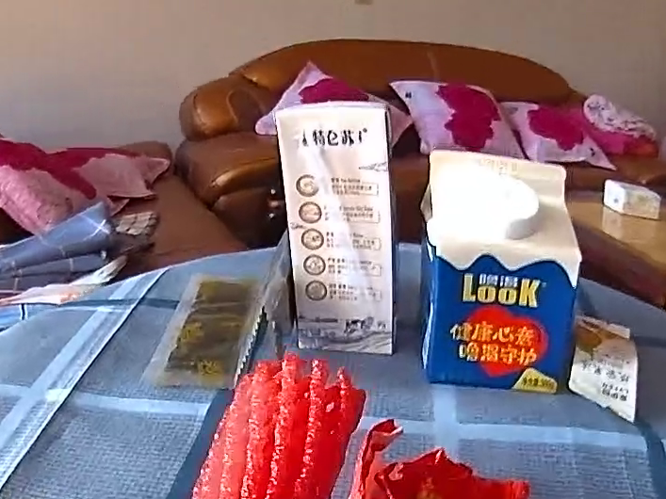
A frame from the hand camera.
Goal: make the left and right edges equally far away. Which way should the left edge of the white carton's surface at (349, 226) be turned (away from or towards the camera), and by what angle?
turn it 6 degrees towards the camera
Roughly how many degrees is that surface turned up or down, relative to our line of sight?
14 degrees down
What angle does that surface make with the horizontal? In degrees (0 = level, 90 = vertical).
88 degrees
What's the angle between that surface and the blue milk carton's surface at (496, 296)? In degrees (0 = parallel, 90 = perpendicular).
6 degrees
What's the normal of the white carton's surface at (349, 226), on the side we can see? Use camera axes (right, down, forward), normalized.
(-0.14, 0.28, -0.95)
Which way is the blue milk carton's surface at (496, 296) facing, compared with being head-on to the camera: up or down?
down
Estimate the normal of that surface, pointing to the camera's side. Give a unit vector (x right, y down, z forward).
(-0.03, 0.28, -0.96)
